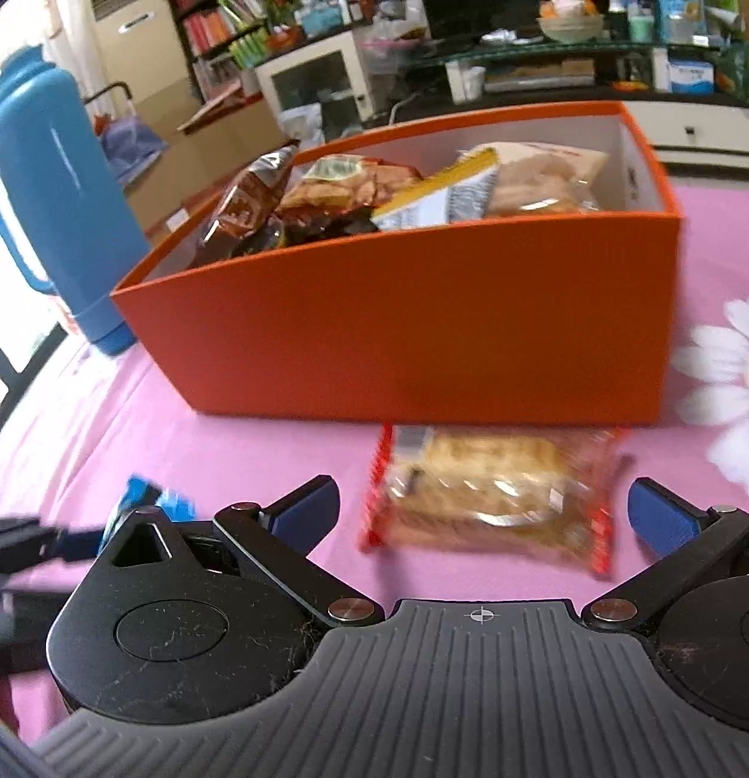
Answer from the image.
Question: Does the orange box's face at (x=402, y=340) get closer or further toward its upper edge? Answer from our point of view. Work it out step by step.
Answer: Normal (right, down, forward): x=-0.33, y=0.75, z=-0.58
Result: closer

